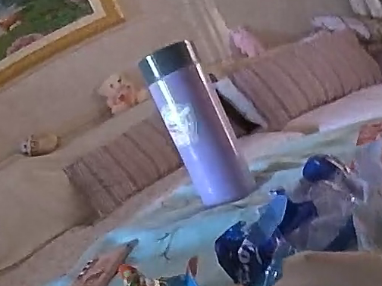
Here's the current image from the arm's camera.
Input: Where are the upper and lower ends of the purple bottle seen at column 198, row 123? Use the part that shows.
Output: column 163, row 47 and column 232, row 201
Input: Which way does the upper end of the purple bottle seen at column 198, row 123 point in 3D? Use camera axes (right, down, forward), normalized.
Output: x=-0.41, y=-0.91, z=-0.02
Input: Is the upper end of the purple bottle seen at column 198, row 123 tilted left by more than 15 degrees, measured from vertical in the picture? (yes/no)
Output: Yes
